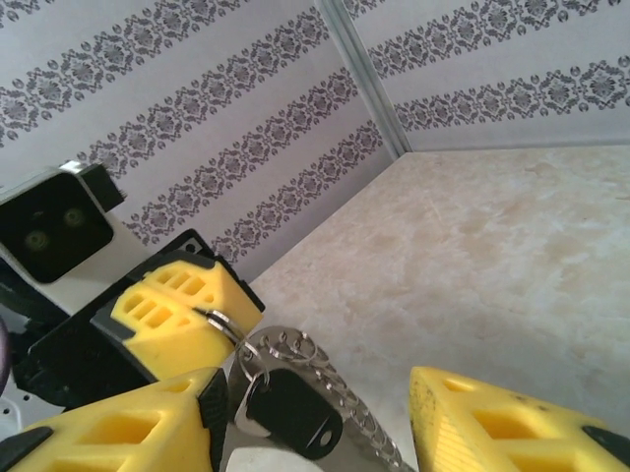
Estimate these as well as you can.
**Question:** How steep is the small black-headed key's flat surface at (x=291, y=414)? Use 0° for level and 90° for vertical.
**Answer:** 76 degrees

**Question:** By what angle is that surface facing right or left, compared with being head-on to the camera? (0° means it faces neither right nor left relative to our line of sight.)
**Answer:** right by 24 degrees

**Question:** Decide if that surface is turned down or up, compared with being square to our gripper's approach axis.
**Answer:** up

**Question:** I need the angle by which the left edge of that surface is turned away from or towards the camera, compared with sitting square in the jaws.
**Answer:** towards by 26 degrees

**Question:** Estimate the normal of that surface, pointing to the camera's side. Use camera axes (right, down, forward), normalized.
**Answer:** (0.44, -0.16, -0.88)

